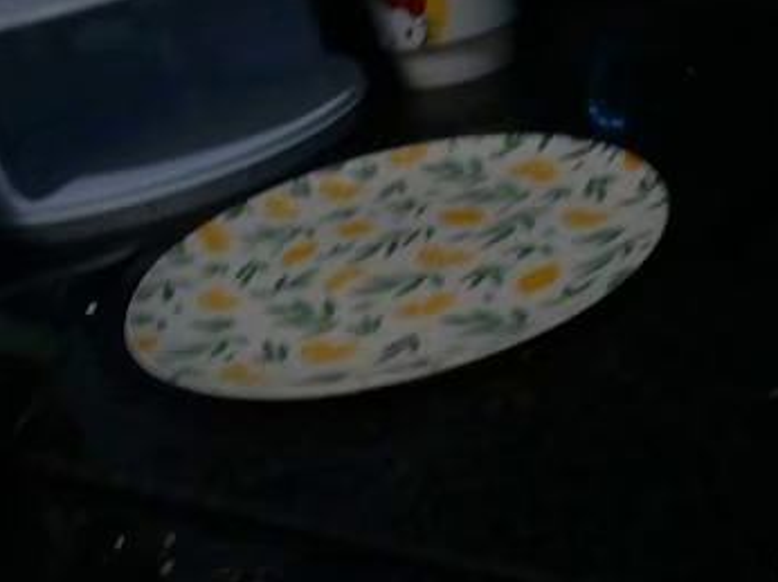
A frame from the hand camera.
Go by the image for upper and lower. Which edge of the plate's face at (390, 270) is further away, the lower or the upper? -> The upper edge.
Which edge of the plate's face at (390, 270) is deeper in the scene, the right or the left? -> The left edge.
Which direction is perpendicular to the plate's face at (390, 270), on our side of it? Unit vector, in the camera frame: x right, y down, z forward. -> x=-0.26, y=-0.86, z=-0.43
